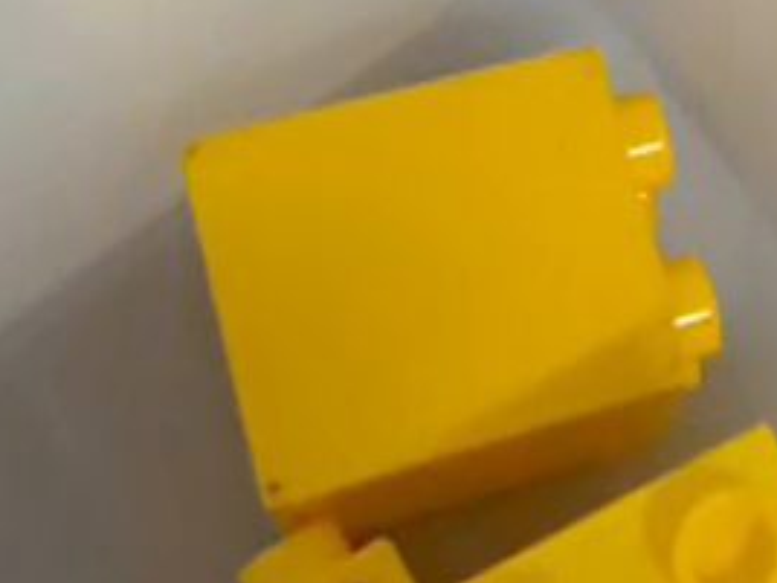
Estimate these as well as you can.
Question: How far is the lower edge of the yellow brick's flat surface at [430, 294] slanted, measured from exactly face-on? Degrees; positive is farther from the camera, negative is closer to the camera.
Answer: -12

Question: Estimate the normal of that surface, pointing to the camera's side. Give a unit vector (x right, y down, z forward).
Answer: [-0.02, -0.21, -0.98]

